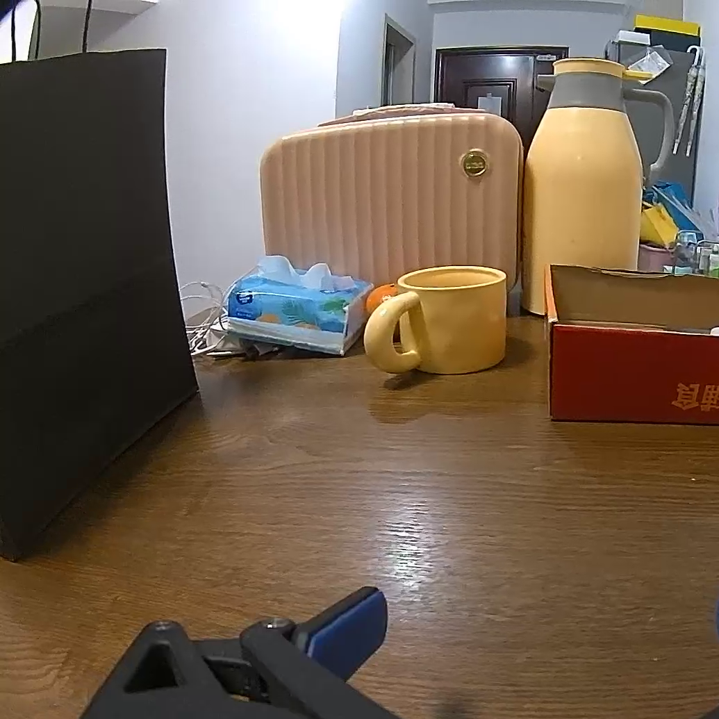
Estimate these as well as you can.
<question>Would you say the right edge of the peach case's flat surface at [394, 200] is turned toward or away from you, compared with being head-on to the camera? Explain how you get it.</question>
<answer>Normal (right, down, forward): (-0.27, 0.35, -0.89)
Result: toward</answer>
